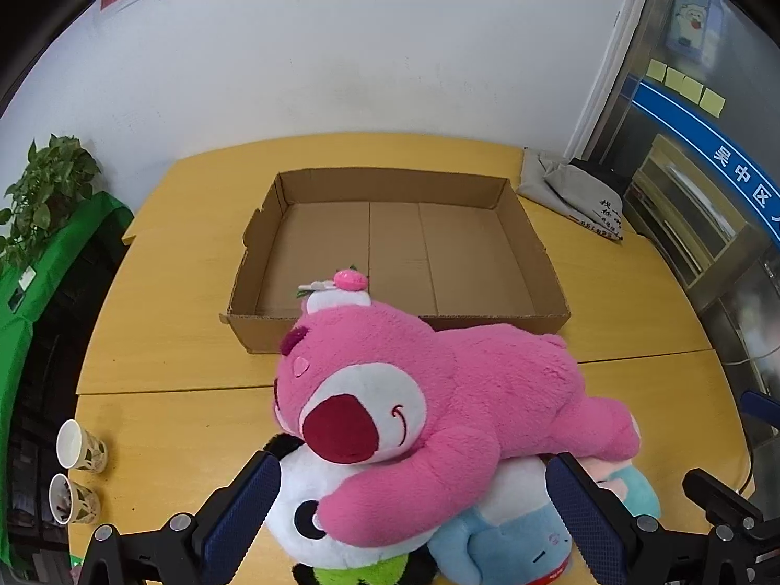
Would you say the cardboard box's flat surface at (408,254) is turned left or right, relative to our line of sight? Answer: Right.
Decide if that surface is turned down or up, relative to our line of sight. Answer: Up.
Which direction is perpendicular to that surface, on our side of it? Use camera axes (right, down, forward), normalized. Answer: x=0.07, y=-0.63, z=-0.77
